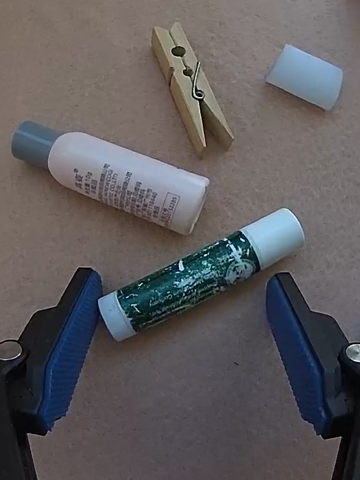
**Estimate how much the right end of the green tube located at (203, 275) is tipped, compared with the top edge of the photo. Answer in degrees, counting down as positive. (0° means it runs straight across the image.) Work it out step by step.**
Ends: right (299, 222); left (103, 323)
Result: -27

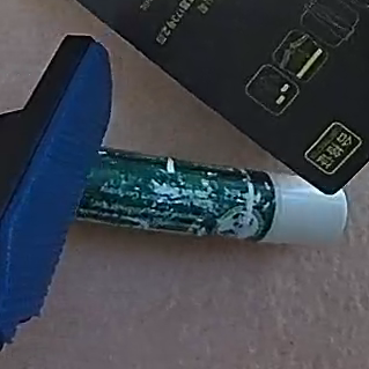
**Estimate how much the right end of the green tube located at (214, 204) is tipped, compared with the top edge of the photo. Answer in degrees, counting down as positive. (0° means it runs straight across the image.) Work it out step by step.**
Ends: right (347, 219); left (81, 181)
Result: 8

